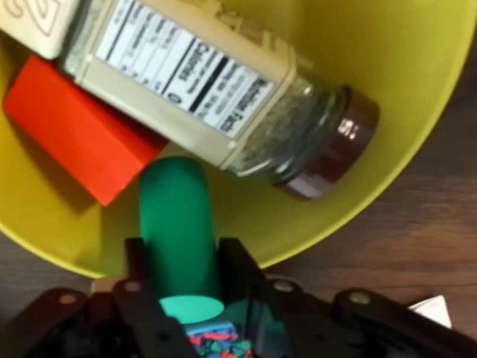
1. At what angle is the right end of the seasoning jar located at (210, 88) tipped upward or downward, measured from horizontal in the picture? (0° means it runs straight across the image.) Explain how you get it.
Ends: right (357, 159); left (72, 20)
Result: 26° downward
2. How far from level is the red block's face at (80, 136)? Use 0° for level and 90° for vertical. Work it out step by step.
Normal (right, down, forward): x=-0.12, y=0.32, z=-0.94
Up: x=0.27, y=0.50, z=-0.82
Result: 26°
